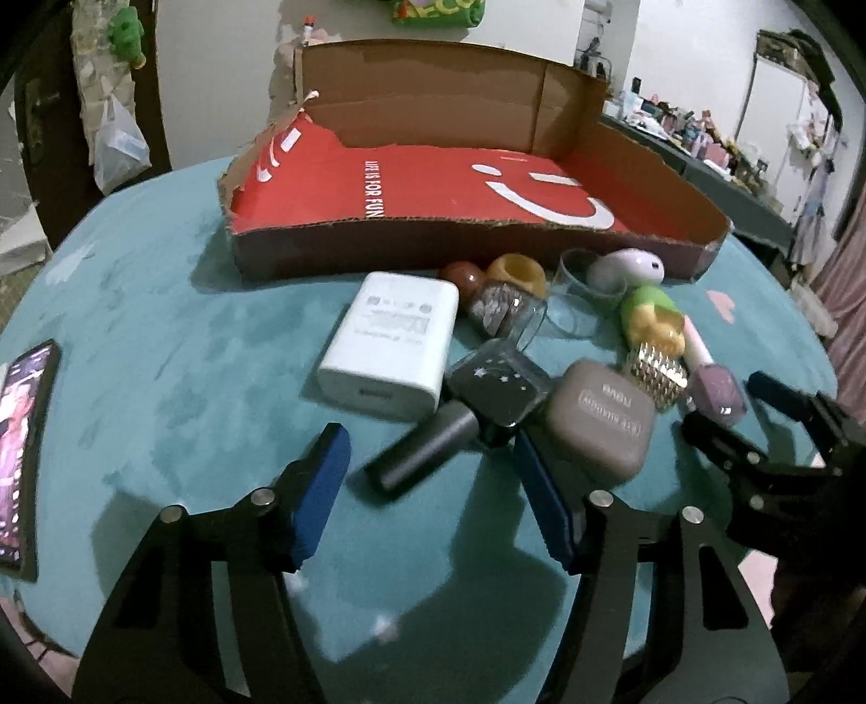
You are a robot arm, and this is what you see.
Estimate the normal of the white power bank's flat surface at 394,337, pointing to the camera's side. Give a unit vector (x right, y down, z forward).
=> [0.07, -0.63, -0.78]
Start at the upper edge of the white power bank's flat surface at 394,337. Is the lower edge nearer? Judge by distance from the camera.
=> Yes.
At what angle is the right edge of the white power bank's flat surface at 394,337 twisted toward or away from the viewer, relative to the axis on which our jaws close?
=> Away by 3 deg.
